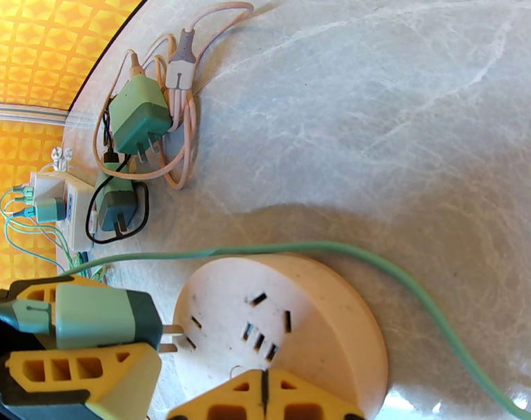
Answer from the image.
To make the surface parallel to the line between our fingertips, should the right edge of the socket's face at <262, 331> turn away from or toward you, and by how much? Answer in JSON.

{"turn": "away", "degrees": 40}

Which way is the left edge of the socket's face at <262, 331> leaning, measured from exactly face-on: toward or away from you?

away

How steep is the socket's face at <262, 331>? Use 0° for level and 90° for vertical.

1 degree

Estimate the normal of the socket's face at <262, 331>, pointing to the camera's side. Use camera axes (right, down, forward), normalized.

x=-0.64, y=-0.04, z=-0.77

